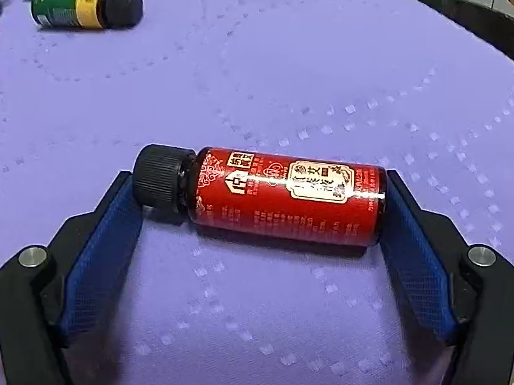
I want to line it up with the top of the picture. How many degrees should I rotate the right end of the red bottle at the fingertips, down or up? turn it up by 10°
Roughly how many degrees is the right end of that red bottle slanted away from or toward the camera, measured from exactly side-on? toward by 10°
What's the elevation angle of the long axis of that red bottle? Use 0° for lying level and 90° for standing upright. 0°
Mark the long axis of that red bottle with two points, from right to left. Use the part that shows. column 384, row 211 and column 134, row 168
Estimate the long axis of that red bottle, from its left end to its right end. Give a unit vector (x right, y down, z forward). x=0.97, y=0.17, z=-0.16
